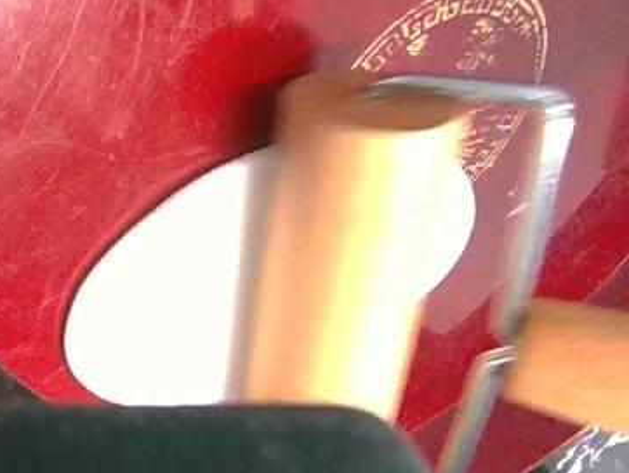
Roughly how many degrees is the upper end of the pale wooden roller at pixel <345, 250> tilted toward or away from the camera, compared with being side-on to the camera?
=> Toward by 29 degrees
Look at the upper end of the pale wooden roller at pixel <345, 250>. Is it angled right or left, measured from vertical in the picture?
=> Right
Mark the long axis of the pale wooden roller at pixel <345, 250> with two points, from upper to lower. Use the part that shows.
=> <380, 76> and <310, 421>
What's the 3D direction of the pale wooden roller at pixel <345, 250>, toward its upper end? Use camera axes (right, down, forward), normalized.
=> x=0.15, y=-0.87, z=-0.47
